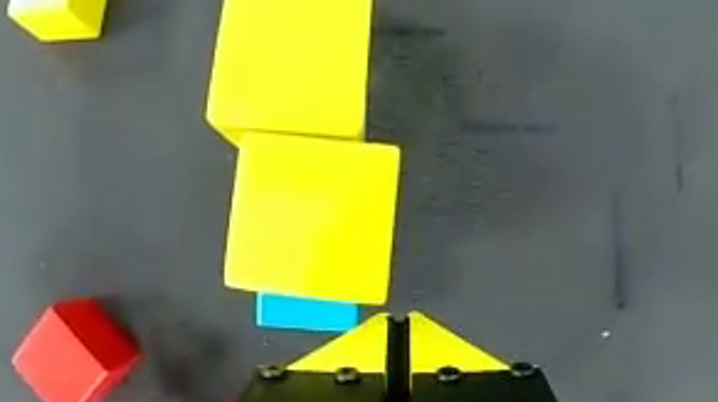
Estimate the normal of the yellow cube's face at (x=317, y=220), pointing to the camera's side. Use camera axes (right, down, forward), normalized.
(-0.01, -0.06, -1.00)
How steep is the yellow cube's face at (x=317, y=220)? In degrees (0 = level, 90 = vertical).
2°
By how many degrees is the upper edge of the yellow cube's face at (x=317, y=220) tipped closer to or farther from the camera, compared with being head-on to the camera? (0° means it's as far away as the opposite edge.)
farther by 1°
